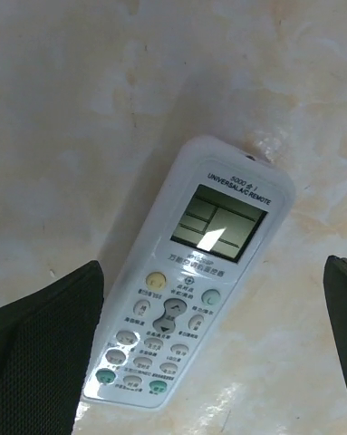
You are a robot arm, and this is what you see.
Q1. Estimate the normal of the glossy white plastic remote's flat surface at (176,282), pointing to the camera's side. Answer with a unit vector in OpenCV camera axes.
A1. [0.14, 0.44, -0.89]

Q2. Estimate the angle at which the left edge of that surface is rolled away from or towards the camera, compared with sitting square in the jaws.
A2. 14° towards

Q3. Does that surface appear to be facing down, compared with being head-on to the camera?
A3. Yes

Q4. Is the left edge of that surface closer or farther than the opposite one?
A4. Closer

